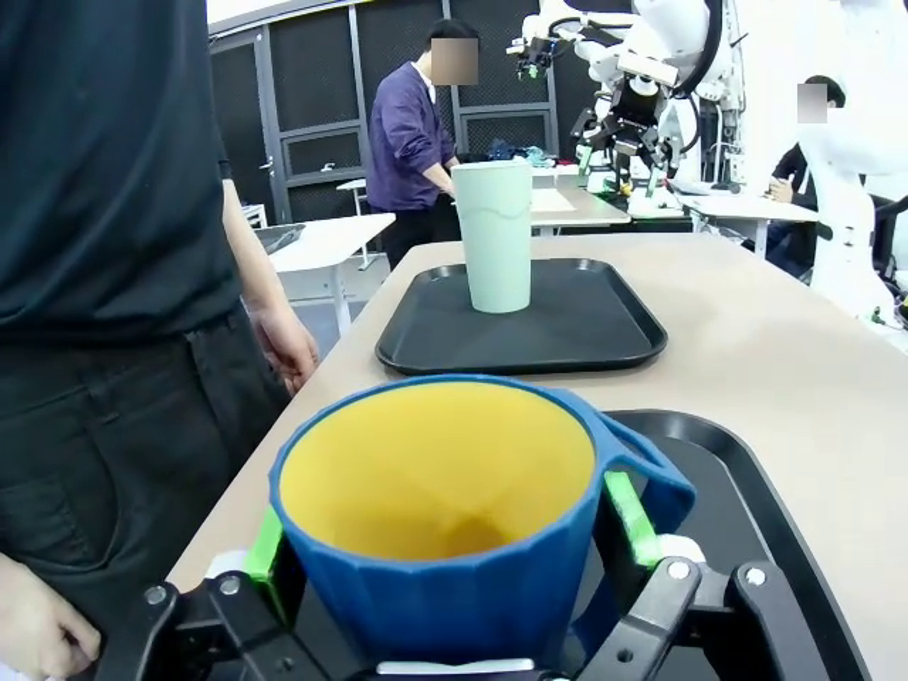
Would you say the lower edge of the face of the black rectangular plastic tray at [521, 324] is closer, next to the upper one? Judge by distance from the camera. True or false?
true

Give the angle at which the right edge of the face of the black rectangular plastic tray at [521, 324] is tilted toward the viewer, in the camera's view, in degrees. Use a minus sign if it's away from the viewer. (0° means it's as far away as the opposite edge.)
5

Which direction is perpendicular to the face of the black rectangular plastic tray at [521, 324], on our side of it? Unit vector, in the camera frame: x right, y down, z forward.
x=-0.08, y=-0.92, z=-0.37

